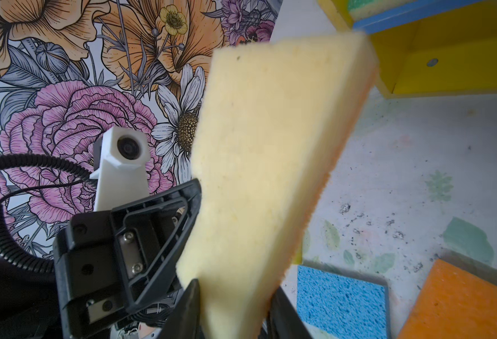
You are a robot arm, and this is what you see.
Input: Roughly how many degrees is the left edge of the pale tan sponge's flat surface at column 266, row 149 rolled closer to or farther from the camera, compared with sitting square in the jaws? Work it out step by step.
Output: Normal (right, down, forward): x=-0.68, y=-0.05, z=-0.73
Line between the fingertips: x=1.00, y=0.00, z=0.09
Result: Farther from the camera by 48°
